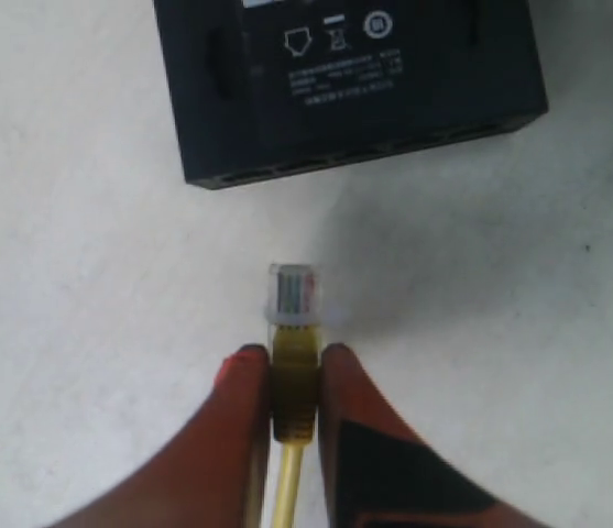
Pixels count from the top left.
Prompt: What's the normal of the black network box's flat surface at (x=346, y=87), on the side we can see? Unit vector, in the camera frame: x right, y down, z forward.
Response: [-0.08, 0.07, -0.99]

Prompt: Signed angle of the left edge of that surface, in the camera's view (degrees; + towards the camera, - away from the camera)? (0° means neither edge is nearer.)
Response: -1

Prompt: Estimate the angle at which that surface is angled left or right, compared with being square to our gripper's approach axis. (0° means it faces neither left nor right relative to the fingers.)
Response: 7° left

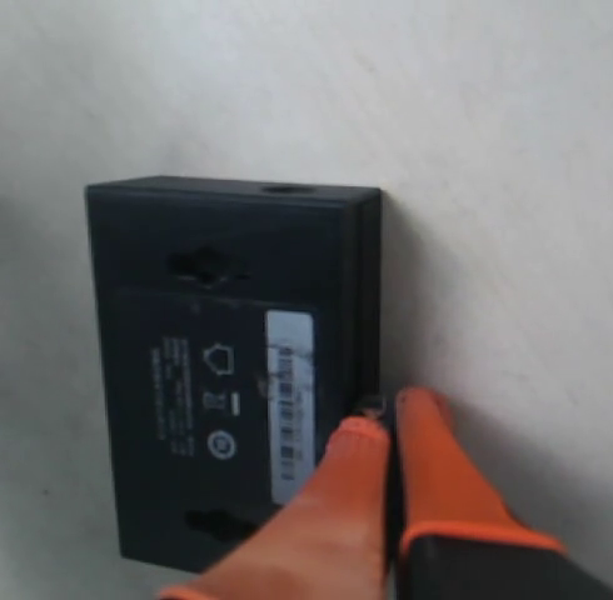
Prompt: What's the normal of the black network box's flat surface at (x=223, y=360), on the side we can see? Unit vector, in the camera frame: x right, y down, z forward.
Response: [-0.33, 0.27, -0.90]

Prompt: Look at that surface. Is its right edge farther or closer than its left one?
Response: Closer

